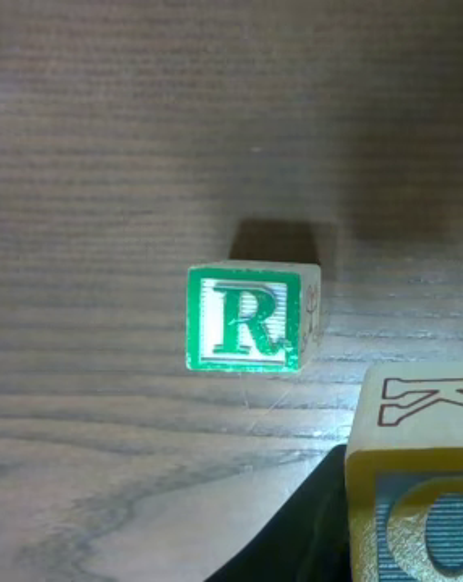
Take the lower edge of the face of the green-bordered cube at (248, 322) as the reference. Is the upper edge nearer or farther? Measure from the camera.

Nearer.

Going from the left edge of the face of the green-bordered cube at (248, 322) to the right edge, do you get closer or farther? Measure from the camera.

Closer.

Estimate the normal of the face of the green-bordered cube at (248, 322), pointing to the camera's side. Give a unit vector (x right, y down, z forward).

[-0.31, 0.11, -0.94]

